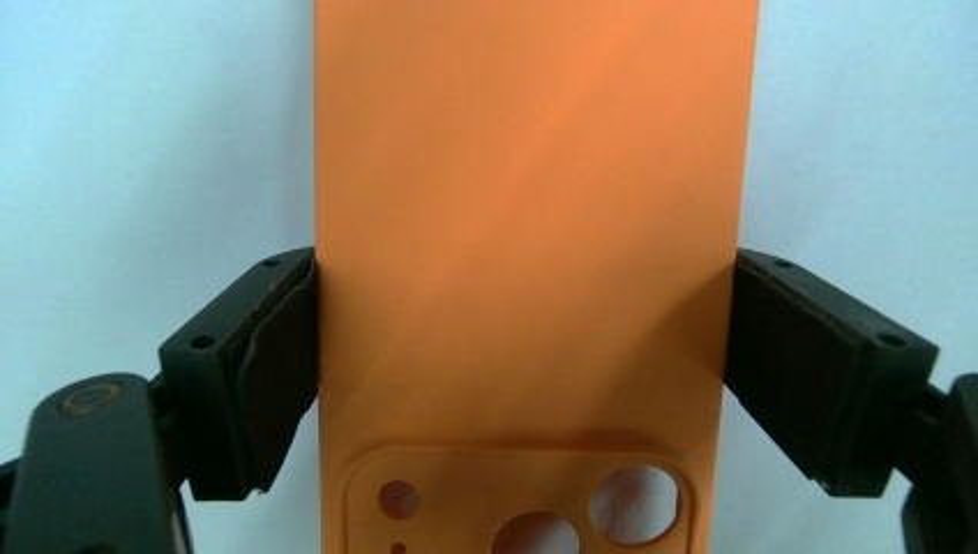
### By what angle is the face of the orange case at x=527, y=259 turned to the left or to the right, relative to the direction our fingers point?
1 deg right

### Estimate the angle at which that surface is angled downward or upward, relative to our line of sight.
6 deg down

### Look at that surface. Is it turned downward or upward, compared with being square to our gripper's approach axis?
up

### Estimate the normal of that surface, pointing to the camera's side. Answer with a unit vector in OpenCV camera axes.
x=0.01, y=0.13, z=-0.99

